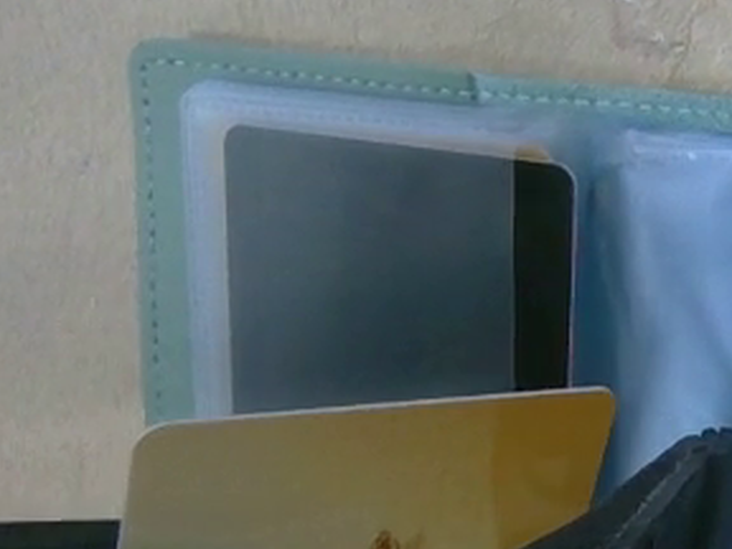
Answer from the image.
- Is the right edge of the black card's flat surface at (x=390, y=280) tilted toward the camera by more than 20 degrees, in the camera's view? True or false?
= True.
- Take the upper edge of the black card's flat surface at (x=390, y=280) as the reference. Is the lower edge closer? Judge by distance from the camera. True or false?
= False.
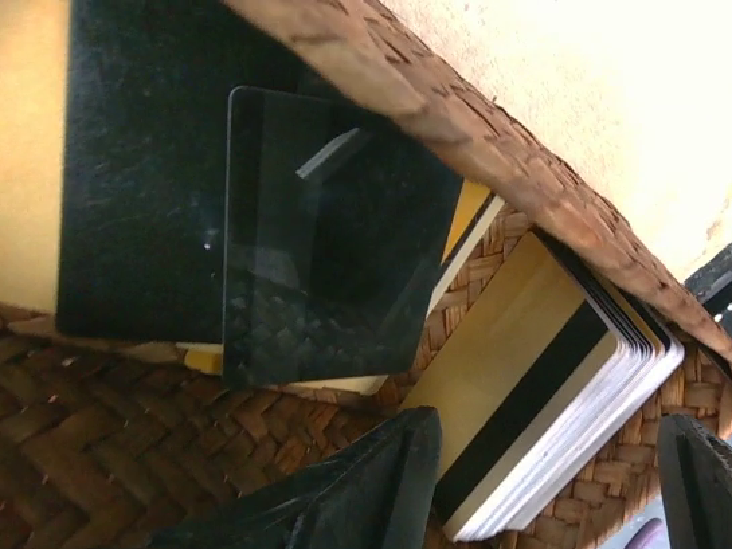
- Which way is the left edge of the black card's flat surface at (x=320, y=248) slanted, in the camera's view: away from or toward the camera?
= Toward.
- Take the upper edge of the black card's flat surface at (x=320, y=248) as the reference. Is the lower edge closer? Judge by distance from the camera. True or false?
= False.
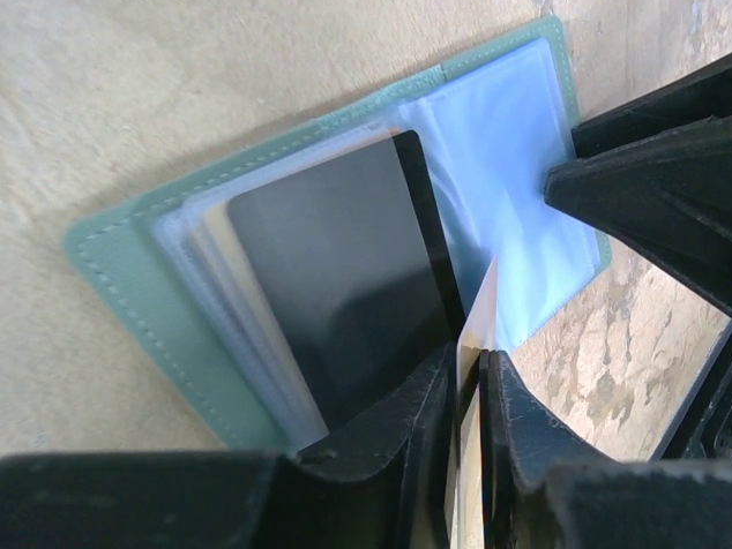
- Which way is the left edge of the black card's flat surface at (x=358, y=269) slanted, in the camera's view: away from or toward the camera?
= Toward.
